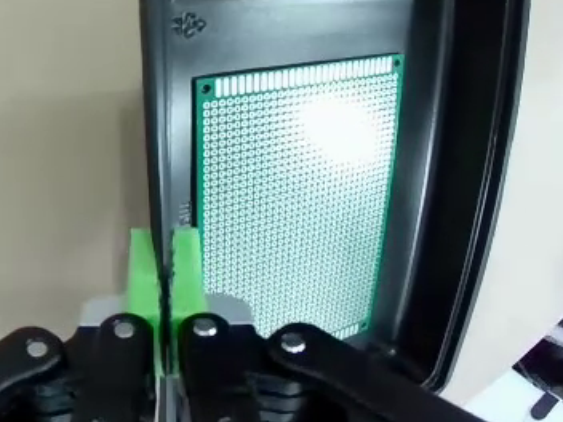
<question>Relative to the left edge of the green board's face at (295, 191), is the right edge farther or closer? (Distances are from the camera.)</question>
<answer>Farther</answer>
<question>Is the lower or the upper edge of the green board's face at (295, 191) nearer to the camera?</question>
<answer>Upper</answer>
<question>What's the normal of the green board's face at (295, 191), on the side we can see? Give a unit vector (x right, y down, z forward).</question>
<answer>[0.49, 0.44, -0.75]</answer>
